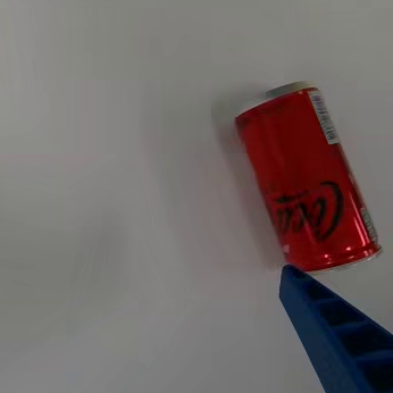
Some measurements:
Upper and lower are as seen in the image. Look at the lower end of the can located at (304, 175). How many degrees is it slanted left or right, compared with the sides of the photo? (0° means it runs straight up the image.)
20° right.

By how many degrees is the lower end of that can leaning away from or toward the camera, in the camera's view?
0°.

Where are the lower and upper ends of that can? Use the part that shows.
(337, 267) and (273, 89)

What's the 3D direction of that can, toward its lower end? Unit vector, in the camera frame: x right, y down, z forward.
[0.29, 0.96, -0.03]

